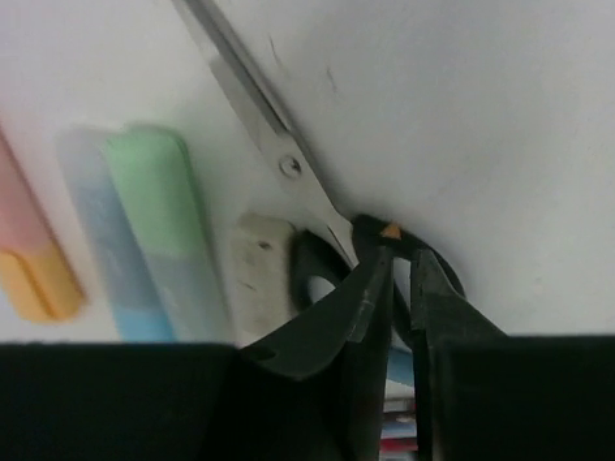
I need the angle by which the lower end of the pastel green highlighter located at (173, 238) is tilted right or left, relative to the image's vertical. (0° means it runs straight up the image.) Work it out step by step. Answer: Ends: lower (205, 349); upper (140, 125)
Result: Right by 16°
